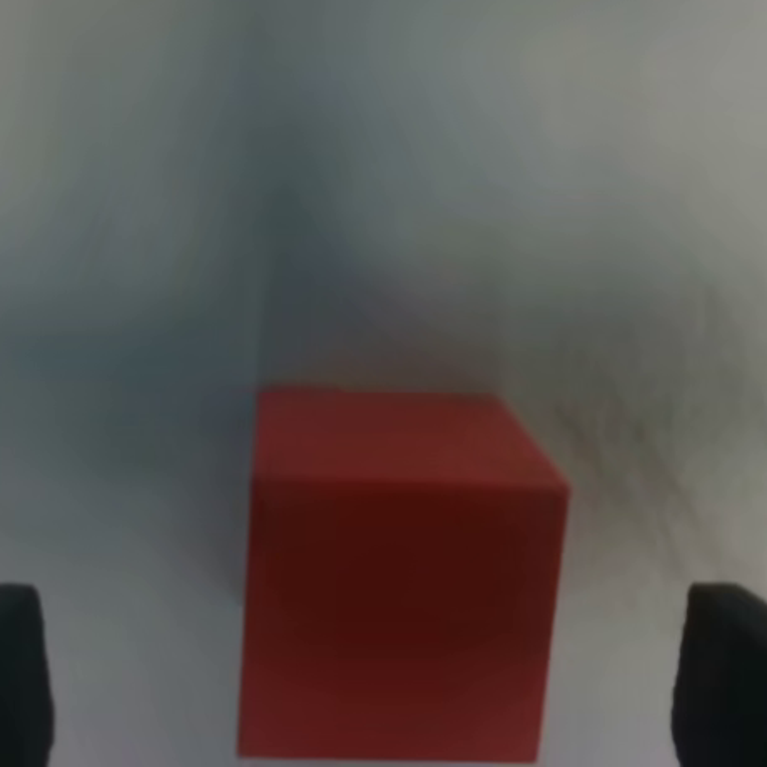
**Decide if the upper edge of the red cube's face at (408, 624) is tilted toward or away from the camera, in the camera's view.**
toward the camera

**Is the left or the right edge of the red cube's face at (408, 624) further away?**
the right edge

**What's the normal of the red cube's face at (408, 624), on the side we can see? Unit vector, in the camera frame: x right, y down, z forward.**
x=0.11, y=0.24, z=-0.97

